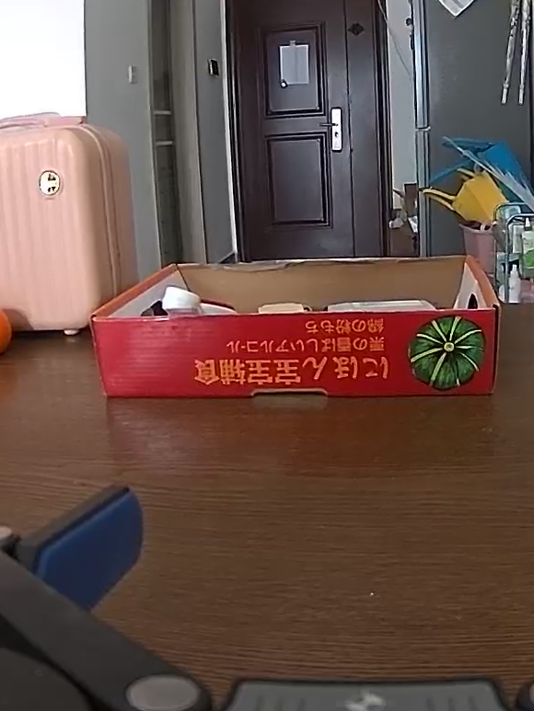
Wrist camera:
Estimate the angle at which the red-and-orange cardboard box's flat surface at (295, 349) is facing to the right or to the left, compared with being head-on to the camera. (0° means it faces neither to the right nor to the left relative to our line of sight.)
8 deg to the left
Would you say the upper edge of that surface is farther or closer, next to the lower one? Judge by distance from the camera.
closer
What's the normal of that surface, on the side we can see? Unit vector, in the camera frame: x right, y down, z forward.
(-0.17, 0.37, -0.91)
